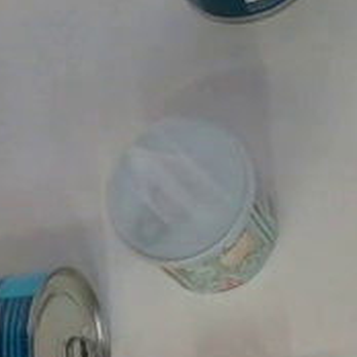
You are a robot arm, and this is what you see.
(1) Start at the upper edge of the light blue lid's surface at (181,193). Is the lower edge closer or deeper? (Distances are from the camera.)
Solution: Closer.
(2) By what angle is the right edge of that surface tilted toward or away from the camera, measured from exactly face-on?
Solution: 21 degrees toward.
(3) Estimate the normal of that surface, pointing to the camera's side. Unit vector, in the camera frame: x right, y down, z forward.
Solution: [-0.35, -0.28, -0.89]
